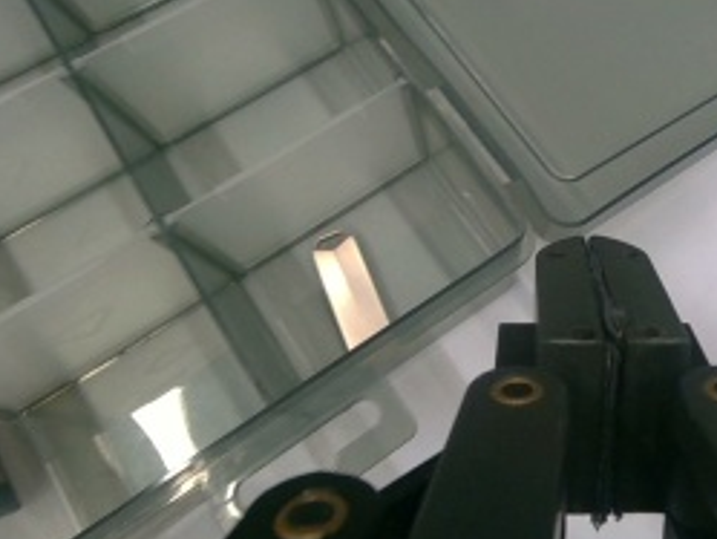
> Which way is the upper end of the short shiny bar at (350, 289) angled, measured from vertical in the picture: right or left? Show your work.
Ends: upper (329, 235); lower (370, 341)
Result: left
